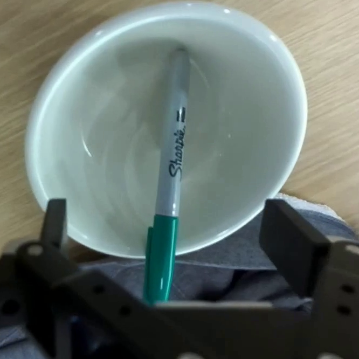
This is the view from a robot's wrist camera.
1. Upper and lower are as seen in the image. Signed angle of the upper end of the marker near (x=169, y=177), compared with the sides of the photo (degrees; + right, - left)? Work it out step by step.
Ends: upper (x=183, y=49); lower (x=155, y=304)
Result: 6
